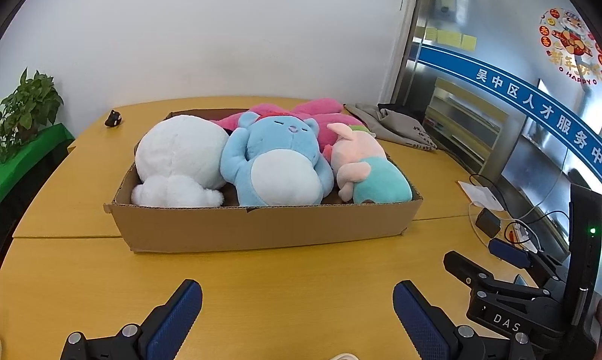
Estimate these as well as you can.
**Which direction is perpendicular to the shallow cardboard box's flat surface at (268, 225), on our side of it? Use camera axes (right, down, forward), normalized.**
[0.23, 0.63, -0.74]

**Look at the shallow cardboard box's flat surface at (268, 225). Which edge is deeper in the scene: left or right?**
right

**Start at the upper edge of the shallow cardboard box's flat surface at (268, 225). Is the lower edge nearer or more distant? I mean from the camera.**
more distant

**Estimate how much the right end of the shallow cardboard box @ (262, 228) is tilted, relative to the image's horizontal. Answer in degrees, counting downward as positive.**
-2

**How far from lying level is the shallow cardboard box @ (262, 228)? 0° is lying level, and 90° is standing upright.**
1 degree

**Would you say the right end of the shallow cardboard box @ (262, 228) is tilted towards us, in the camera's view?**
no

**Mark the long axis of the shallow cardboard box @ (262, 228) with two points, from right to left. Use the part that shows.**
(423, 218) and (104, 232)

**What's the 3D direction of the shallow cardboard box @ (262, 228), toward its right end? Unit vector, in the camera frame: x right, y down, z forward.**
[0.95, 0.01, 0.30]

